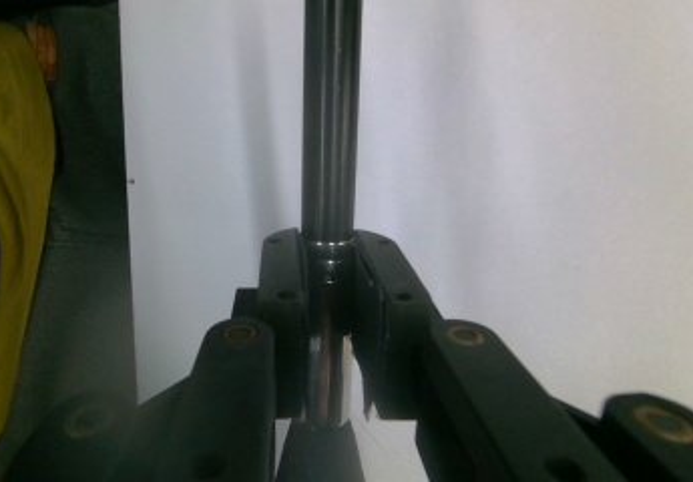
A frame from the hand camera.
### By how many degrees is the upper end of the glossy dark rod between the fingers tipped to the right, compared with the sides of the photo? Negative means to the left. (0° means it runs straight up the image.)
2

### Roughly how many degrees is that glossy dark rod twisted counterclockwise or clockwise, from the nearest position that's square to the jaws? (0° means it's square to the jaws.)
0°.

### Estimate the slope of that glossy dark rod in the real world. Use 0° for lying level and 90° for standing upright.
22°.

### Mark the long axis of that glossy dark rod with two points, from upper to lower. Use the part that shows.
x=336, y=0 and x=326, y=242

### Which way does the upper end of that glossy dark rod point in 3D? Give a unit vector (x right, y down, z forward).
[0.05, -0.93, -0.36]

